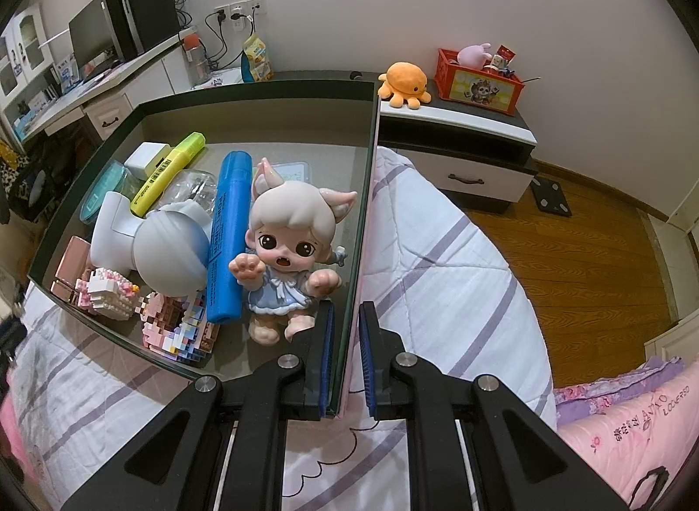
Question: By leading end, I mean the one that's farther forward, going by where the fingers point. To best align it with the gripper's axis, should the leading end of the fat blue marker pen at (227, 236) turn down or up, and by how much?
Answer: turn it down by 49°

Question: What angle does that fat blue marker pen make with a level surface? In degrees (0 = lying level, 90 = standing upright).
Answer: 6°

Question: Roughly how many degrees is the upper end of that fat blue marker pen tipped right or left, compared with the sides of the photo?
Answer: right by 7°

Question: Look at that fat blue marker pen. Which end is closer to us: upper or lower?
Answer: the lower end

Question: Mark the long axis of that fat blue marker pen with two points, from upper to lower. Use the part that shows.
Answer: (241, 150) and (220, 323)

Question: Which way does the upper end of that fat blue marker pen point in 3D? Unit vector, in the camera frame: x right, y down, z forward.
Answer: x=-0.10, y=-0.91, z=0.40

